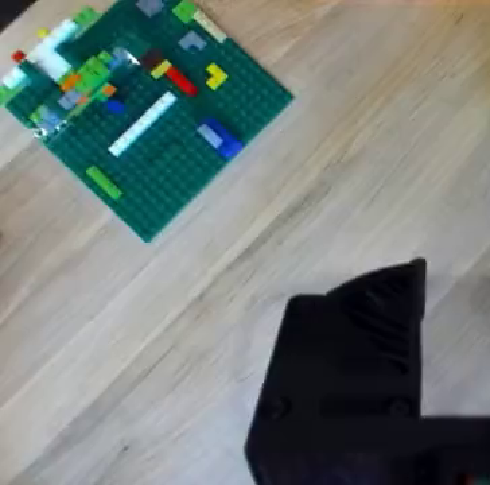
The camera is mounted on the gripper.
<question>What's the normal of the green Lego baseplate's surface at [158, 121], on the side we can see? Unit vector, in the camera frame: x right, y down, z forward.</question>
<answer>x=-0.31, y=-0.14, z=-0.94</answer>
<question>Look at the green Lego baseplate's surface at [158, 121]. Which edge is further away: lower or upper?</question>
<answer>the upper edge</answer>
